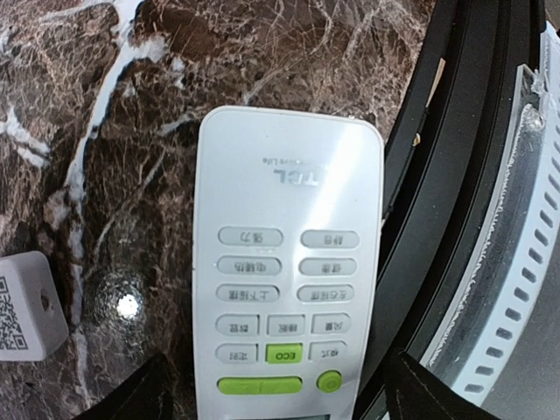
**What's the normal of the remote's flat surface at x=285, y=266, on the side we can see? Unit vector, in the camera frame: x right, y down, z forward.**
(0.15, 0.04, -0.99)

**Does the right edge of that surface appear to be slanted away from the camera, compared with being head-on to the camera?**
yes

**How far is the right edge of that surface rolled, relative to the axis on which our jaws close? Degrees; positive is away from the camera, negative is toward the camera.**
8

